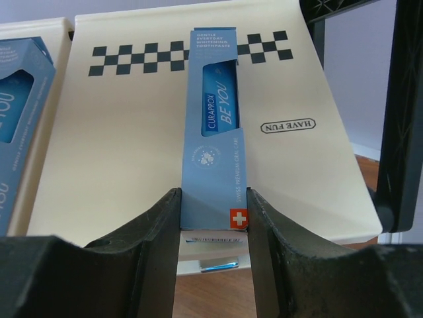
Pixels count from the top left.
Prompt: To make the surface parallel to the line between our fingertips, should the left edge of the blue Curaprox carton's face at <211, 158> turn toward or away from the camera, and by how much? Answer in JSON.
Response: {"turn": "away", "degrees": 1}

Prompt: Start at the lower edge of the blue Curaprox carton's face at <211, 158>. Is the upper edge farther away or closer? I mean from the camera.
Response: farther away

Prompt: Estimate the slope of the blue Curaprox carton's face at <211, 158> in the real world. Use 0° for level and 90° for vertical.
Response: 4°

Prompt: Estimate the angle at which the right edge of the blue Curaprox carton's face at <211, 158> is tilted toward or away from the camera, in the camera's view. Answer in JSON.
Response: {"direction": "none", "degrees": 0}

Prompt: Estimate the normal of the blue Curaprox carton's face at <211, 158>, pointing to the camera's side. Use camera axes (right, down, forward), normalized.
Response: (0.00, -0.47, -0.88)

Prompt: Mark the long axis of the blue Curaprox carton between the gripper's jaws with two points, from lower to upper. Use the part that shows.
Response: <217, 241> and <210, 28>

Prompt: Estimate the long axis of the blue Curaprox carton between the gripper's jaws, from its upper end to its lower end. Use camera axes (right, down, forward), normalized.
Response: (0.02, 0.87, -0.49)

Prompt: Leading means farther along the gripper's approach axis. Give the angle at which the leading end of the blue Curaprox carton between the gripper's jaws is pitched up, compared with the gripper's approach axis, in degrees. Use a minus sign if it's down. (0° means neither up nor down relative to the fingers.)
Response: 12

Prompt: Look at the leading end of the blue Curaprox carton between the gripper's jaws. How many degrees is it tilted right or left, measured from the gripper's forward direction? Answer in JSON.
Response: {"direction": "left", "degrees": 2}

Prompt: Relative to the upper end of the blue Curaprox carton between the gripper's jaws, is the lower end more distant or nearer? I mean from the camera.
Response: nearer

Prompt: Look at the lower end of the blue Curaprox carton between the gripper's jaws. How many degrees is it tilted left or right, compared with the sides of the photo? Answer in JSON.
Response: {"direction": "right", "degrees": 2}

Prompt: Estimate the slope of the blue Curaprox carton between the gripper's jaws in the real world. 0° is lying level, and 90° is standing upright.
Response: 2°

